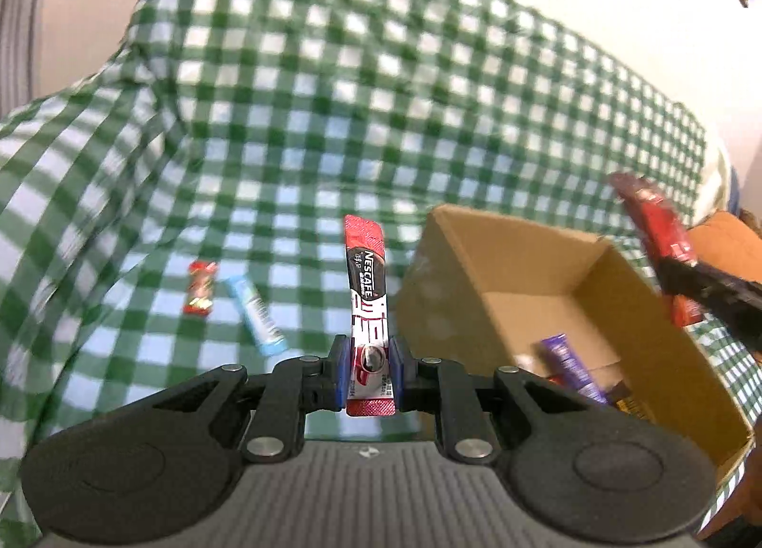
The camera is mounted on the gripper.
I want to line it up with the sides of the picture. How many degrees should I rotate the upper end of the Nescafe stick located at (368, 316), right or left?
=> turn it 3° right
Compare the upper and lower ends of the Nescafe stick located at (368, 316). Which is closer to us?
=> the lower end
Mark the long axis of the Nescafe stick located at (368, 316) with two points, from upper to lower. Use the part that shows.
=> (363, 214) and (373, 417)
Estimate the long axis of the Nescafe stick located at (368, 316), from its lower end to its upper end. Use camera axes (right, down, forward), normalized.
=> x=-0.07, y=-0.87, z=0.49
